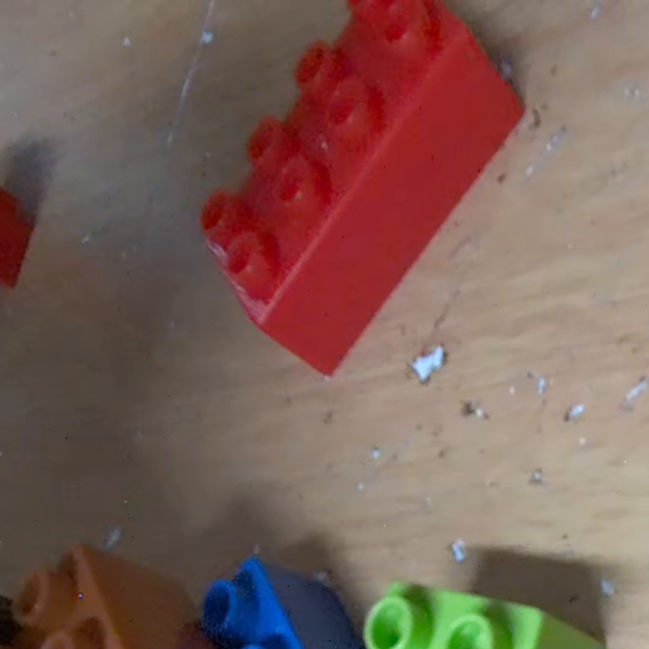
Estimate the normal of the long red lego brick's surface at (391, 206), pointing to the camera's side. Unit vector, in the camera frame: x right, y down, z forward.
x=0.32, y=0.44, z=-0.84
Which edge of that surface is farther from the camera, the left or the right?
The right edge
